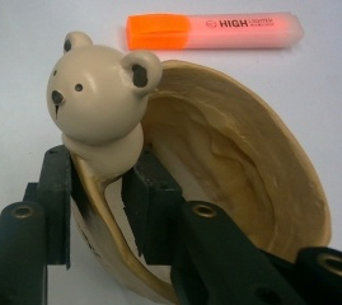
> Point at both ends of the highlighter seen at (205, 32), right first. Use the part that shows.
(304, 30) and (126, 33)
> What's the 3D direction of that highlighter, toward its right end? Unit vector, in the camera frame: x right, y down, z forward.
[0.95, -0.01, 0.32]
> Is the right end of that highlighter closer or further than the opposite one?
further
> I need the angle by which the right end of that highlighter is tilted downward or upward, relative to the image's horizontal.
up by 1°
